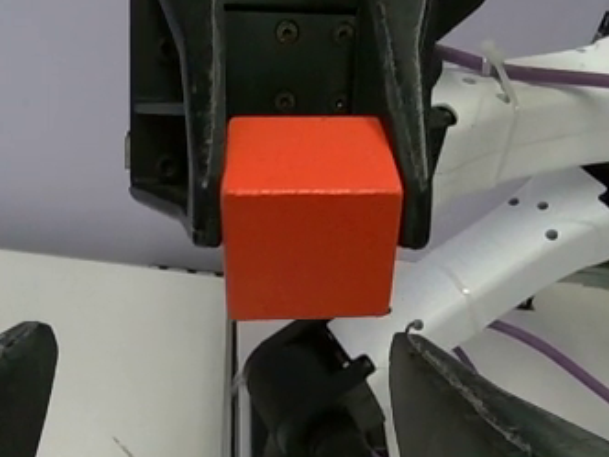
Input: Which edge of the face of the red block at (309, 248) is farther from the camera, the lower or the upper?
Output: lower
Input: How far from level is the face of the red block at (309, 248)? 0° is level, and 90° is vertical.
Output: 86°
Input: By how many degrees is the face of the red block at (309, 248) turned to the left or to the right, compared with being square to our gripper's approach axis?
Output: 0°
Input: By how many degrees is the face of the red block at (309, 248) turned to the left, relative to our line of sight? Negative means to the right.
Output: -5
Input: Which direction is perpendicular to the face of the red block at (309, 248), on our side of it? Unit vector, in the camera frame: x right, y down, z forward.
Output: [0.07, 0.52, -0.85]
